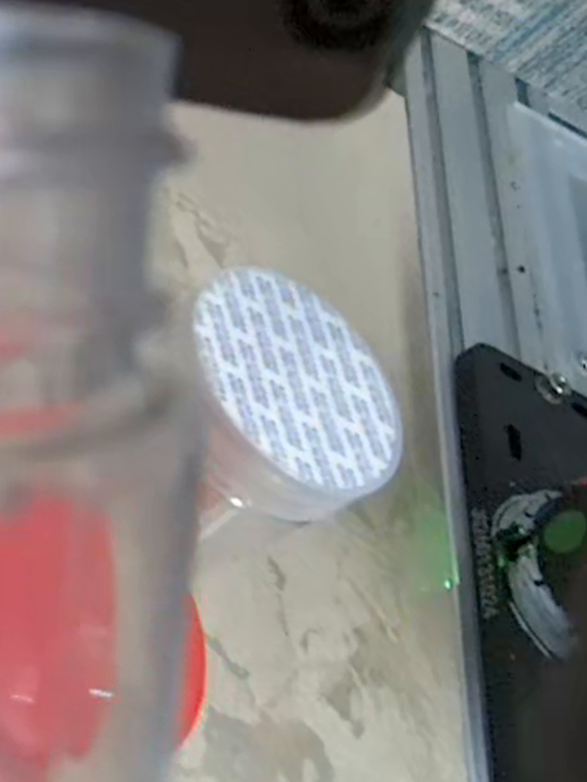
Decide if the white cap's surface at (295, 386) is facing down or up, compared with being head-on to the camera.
Up.
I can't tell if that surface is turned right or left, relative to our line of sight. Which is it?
Right.
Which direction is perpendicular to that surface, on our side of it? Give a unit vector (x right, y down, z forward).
(0.68, -0.42, -0.60)
